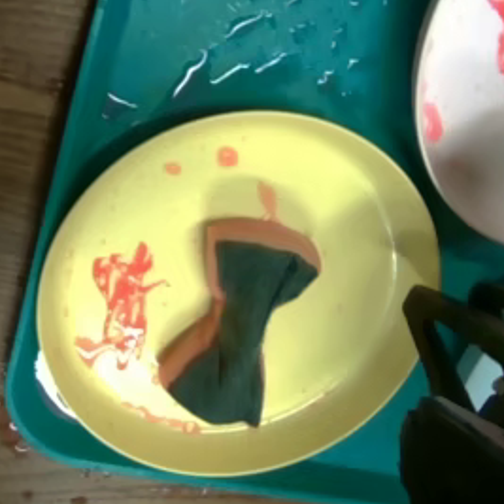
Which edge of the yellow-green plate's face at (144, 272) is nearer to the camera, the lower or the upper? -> the upper edge
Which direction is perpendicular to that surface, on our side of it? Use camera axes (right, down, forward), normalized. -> [0.28, 0.39, -0.88]
